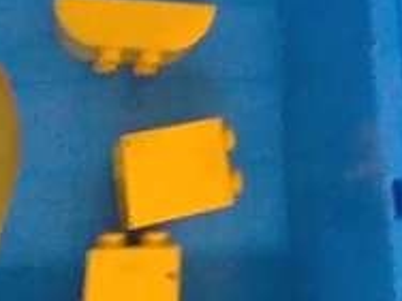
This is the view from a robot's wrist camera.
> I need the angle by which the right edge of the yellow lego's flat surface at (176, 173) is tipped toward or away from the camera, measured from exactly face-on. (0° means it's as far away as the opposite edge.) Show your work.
Normal (right, down, forward): [0.15, -0.10, -0.98]
Result: 7° away.
